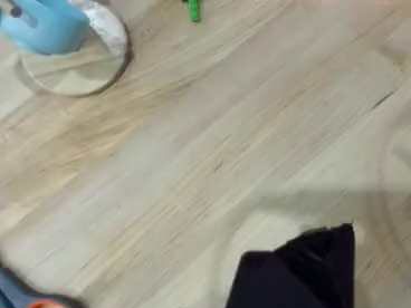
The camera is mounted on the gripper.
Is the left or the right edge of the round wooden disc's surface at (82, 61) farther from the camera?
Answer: Left.
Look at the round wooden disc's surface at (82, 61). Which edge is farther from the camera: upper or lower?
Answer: Upper.
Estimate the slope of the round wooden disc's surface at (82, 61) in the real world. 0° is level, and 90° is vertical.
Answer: 1°.
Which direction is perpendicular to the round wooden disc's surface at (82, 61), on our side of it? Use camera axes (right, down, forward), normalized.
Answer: (-0.31, -0.20, -0.93)
